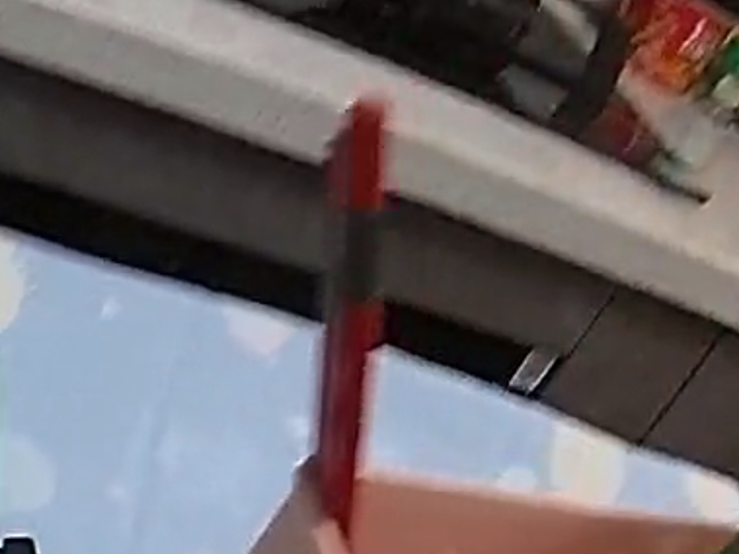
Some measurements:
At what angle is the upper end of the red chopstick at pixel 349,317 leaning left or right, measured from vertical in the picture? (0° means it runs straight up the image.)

4 degrees right

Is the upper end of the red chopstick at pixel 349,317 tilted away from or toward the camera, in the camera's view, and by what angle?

29 degrees toward

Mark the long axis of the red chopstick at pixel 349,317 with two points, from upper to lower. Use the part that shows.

360,97 and 330,536

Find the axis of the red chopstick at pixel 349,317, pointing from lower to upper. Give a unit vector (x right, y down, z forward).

[0.06, -0.90, -0.43]

